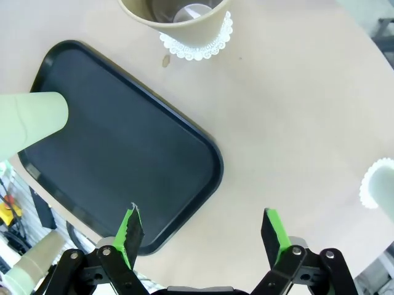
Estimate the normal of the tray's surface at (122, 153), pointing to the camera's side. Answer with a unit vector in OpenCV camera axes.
(-0.10, 0.27, -0.96)
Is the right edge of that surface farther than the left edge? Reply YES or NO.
NO
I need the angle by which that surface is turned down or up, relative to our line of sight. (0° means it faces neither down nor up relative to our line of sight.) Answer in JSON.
{"direction": "down", "degrees": 19}
